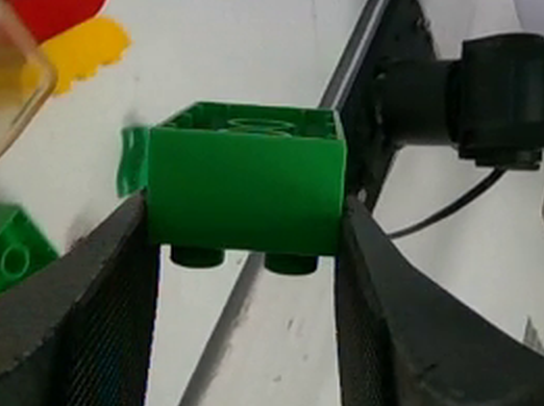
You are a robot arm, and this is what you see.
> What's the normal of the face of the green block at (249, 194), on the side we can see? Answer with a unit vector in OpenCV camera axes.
x=-0.08, y=0.24, z=-0.97
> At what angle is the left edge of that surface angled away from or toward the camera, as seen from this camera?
Away by 6 degrees
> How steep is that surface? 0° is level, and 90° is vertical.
61 degrees
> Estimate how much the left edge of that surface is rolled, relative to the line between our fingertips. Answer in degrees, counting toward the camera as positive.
-4
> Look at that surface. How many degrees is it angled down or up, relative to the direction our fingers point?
Up by 43 degrees
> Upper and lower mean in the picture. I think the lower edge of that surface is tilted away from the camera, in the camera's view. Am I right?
Yes
